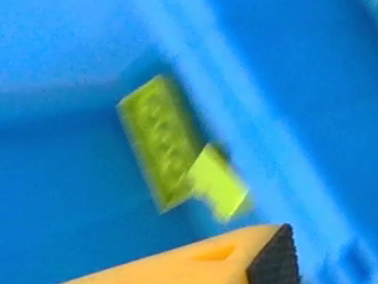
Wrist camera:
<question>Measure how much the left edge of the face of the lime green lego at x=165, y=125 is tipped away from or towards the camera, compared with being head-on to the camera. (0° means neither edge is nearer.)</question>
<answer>40 degrees away from the camera</answer>
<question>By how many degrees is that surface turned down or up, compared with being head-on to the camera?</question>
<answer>7 degrees down</answer>
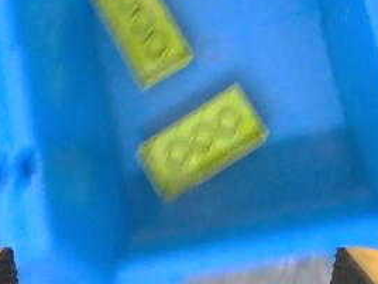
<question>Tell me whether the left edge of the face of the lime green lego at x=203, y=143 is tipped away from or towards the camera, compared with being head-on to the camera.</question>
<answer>away from the camera</answer>
